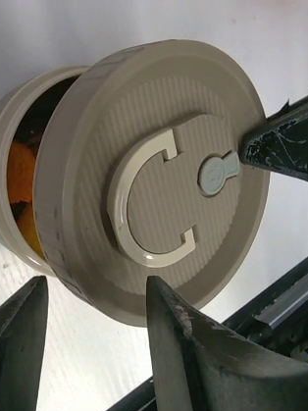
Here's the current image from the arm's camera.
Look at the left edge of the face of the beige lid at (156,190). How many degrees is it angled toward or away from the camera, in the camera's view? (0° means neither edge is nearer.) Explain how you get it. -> Normal (right, down, forward): x=0.66, y=0.20, z=-0.73
Result: toward the camera by 42°
